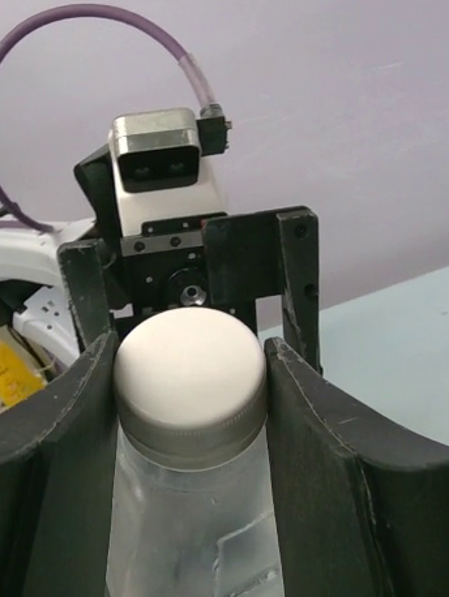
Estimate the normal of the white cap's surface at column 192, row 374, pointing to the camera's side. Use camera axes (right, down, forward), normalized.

x=0.00, y=-0.71, z=-0.70

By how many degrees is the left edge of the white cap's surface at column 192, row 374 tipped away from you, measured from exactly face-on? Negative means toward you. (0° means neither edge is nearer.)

3

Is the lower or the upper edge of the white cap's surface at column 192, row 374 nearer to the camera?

Lower

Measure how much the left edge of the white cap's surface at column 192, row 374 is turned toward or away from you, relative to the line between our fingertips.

Away by 1 degree

